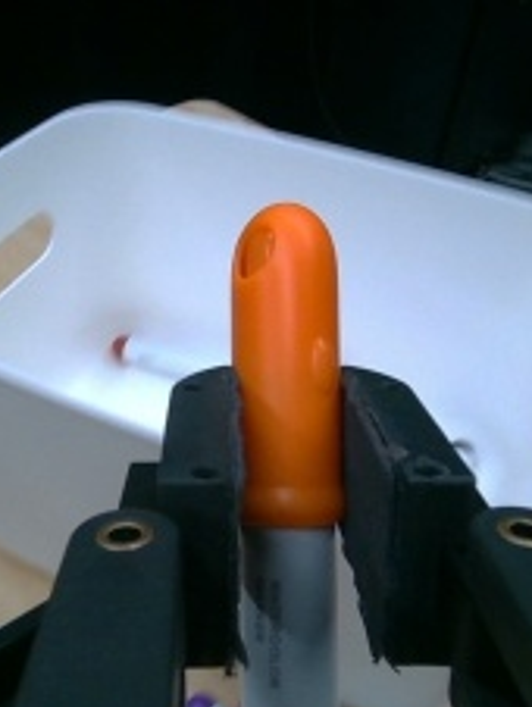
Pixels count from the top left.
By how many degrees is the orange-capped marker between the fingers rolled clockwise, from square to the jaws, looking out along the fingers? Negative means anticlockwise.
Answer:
0
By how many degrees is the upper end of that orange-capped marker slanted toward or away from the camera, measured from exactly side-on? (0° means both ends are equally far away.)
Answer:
Away by 9 degrees
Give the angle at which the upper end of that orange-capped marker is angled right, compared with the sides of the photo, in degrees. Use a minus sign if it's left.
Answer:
-1
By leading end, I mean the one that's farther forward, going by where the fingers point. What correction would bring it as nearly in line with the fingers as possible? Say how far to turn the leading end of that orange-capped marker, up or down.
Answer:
Turn it down by 65 degrees
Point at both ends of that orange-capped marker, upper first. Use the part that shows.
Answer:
x=288, y=204 and x=293, y=527
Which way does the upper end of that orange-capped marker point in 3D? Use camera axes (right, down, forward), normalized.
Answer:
(-0.01, -0.98, 0.17)
